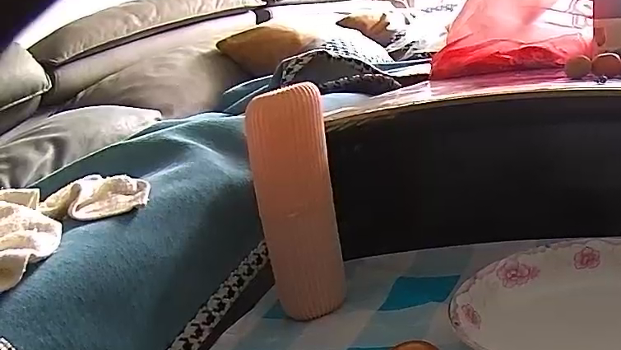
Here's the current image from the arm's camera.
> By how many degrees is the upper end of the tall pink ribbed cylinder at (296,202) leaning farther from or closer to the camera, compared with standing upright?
0°.
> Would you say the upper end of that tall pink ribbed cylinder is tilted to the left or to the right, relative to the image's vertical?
Left.
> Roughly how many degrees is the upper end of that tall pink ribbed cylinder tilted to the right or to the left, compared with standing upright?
4° right.
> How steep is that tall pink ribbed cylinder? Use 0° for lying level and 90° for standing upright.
86°.
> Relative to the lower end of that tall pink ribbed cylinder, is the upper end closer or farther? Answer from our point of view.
Closer.
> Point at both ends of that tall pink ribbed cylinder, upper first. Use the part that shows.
(283,88) and (317,316)
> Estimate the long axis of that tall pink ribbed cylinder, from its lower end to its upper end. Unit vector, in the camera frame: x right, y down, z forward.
(-0.20, -0.96, -0.18)
